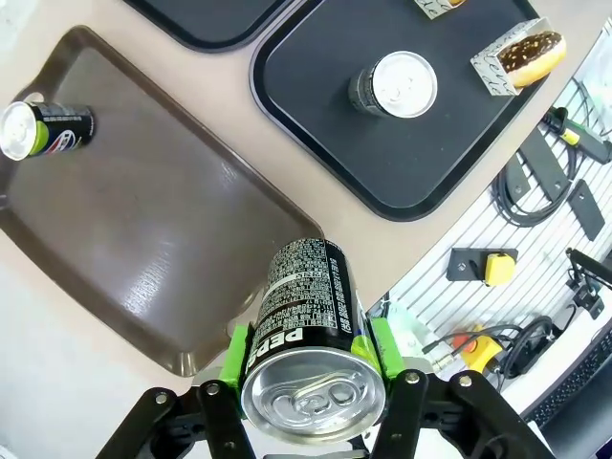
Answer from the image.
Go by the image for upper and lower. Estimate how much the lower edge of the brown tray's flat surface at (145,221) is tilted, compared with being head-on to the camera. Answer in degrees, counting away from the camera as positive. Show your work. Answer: Normal (right, down, forward): x=0.07, y=0.33, z=-0.94
Result: 20
